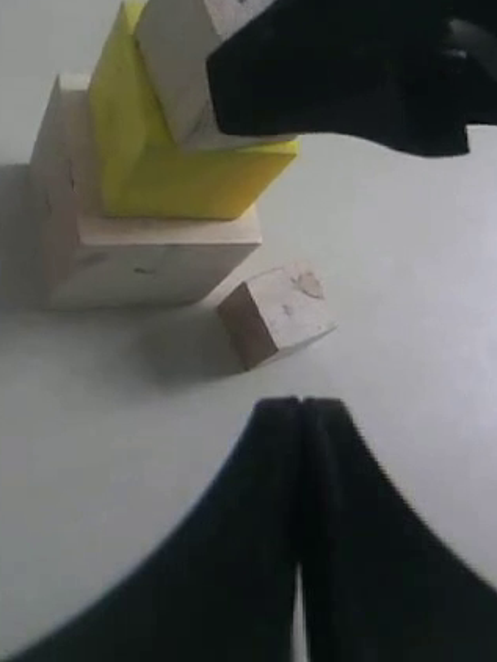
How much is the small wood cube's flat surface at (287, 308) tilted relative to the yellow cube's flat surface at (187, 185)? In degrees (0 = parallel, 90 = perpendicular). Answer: 90 degrees
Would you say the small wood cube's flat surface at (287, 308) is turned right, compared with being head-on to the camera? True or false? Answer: true
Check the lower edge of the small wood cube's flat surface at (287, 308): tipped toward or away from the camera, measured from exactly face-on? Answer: toward the camera
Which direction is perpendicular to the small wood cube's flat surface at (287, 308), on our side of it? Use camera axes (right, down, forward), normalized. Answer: x=0.38, y=-0.30, z=-0.87
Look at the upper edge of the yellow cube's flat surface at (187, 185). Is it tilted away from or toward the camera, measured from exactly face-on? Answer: toward the camera
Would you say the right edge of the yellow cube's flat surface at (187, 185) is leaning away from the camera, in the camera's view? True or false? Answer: true
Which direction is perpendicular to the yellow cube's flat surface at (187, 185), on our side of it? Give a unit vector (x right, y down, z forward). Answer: x=0.17, y=0.95, z=-0.26
